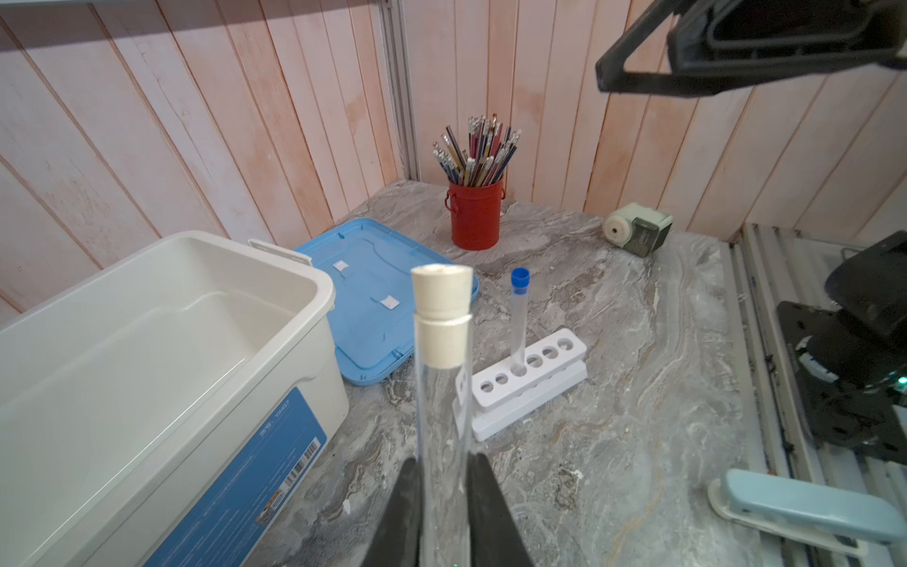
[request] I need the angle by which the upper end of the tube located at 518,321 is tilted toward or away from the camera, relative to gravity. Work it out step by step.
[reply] Ends: upper 520,267; lower 516,375
Axis, lower to upper (right, down, forward): (-0.10, -0.79, -0.60)
Up: (-0.04, -0.76, -0.65)
Result: 3 deg away from the camera.
